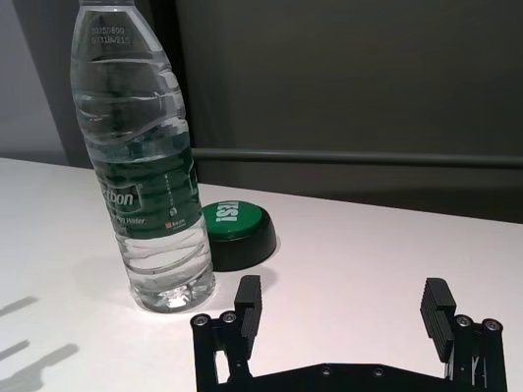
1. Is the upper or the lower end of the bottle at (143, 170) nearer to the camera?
Upper
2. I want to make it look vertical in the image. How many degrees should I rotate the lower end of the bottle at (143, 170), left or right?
Turn it left by 14 degrees
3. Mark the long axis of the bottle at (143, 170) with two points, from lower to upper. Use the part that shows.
(178, 311) and (102, 0)
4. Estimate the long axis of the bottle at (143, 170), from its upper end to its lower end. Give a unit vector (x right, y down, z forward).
(0.08, 0.92, 0.38)
